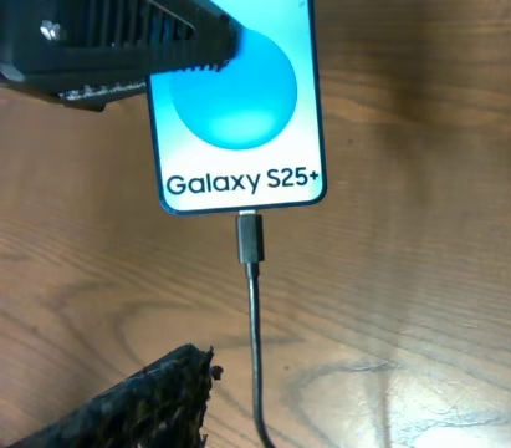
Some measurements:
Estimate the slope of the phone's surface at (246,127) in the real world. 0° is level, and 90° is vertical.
30 degrees
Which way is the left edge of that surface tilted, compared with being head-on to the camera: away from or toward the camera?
away from the camera
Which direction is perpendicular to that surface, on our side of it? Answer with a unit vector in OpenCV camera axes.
x=-0.21, y=0.08, z=-0.97
